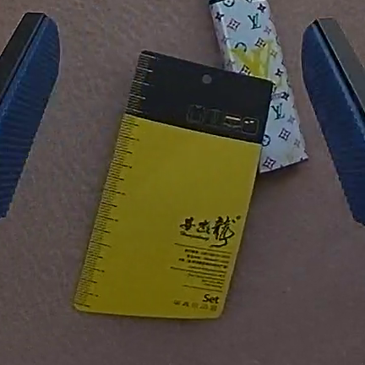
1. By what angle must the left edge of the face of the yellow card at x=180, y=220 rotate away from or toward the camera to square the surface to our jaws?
Turn it away from the camera by 6°.
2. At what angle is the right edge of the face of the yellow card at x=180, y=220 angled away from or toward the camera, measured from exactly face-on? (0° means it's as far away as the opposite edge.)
Away from the camera by 7°.
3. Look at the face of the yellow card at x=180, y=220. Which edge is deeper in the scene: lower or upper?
The lower edge.
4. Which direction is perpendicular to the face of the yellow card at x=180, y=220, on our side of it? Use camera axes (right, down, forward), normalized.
[0.13, 0.08, -0.99]
